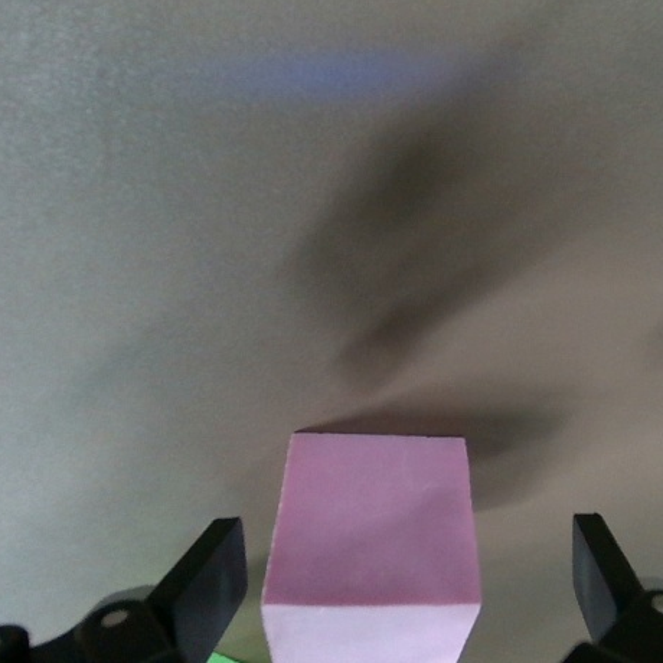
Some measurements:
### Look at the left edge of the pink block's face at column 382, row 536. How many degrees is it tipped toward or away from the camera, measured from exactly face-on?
3° toward the camera

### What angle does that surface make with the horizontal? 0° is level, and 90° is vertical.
90°

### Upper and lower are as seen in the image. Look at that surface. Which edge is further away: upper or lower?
the upper edge

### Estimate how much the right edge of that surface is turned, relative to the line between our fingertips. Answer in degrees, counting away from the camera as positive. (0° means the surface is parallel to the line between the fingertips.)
8

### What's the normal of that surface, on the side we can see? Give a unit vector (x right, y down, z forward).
[0.00, -0.73, -0.69]

